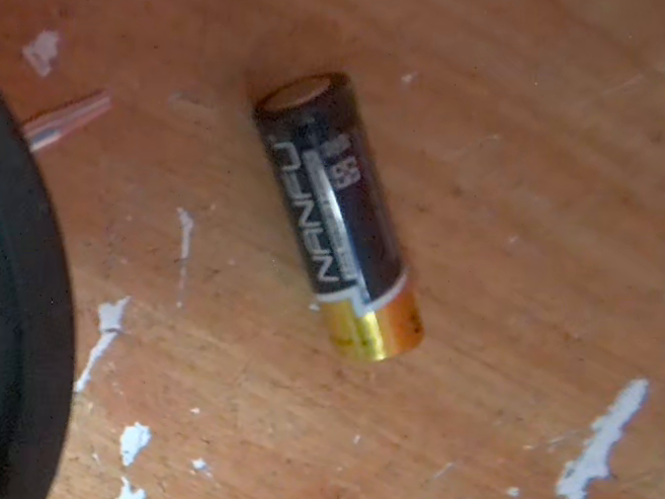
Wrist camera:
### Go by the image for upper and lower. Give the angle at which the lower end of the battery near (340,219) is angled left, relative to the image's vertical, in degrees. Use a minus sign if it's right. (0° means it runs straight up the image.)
-17

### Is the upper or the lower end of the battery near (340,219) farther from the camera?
Lower.

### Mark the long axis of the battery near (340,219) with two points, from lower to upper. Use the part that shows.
(382,360) and (298,81)

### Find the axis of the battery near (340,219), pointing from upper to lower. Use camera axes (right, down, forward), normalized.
(0.25, 0.85, 0.47)

